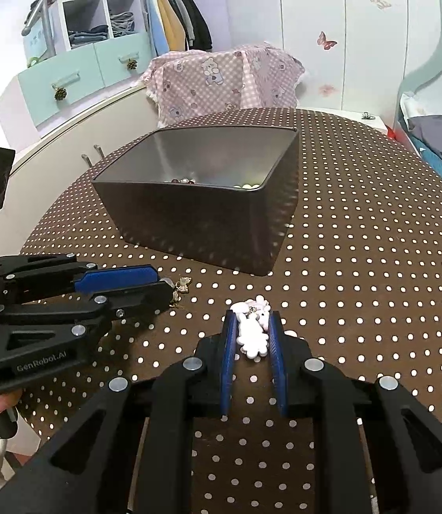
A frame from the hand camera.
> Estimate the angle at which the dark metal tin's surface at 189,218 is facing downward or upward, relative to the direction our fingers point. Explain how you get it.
Normal (right, down, forward): [-0.41, 0.74, -0.54]
Fingers: [0.11, -0.25, 0.96]
Result: Down by 37 degrees.
